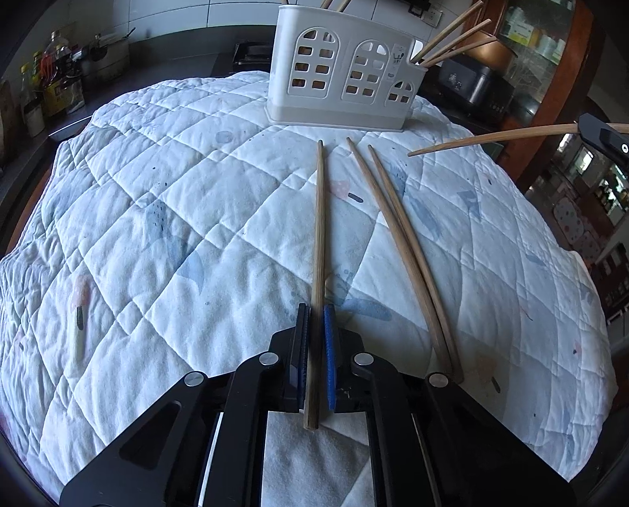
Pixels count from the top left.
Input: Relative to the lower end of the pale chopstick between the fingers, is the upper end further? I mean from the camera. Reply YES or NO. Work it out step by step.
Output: Ends: upper (x=322, y=140); lower (x=311, y=429)
Axis, lower to upper (right, down, forward): (0.04, -0.81, 0.58)
Result: YES
